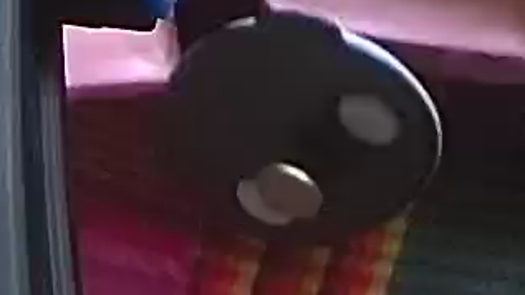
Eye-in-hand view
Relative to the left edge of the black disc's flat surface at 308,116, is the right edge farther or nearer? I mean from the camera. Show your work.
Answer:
Normal (right, down, forward): x=-0.32, y=0.52, z=-0.79
Result: Nearer
